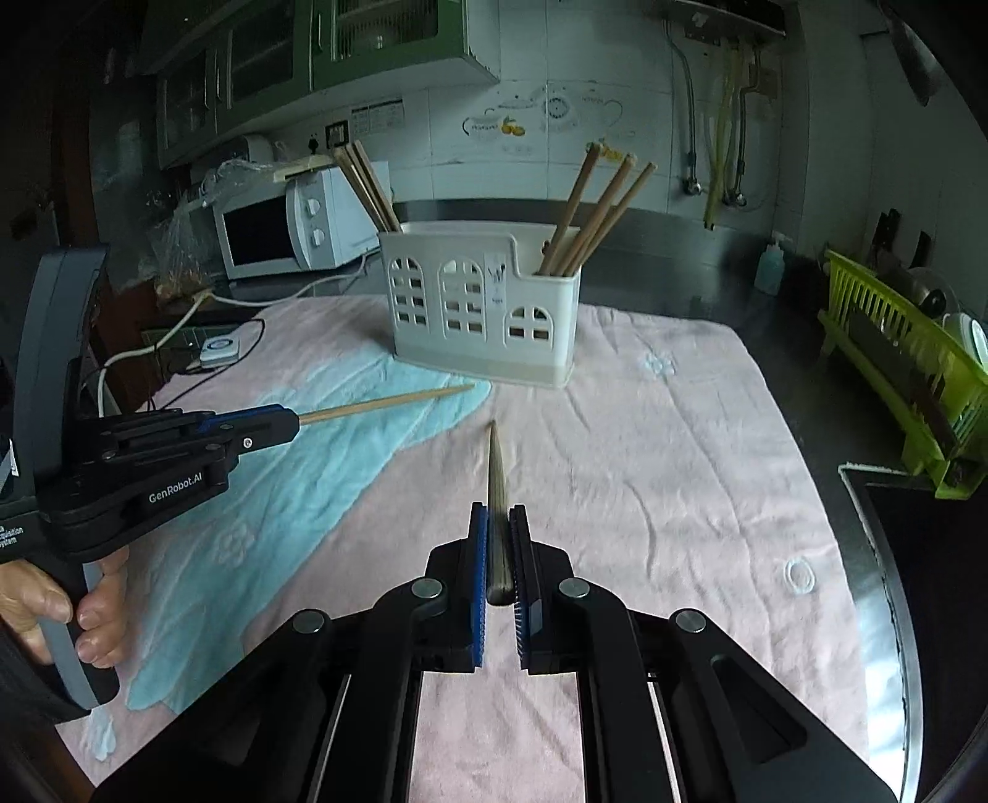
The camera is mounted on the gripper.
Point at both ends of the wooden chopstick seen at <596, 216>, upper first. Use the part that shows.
<632, 155> and <560, 279>
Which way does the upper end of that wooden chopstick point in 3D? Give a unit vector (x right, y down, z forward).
[0.23, -0.38, -0.90]
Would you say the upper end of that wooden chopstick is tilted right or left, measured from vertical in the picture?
right
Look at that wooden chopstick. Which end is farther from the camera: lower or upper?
lower
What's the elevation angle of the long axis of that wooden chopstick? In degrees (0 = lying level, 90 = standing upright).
56°
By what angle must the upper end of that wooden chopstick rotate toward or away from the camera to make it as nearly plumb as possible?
turn it 27° away from the camera
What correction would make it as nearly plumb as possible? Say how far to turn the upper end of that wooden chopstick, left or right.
turn it 24° left
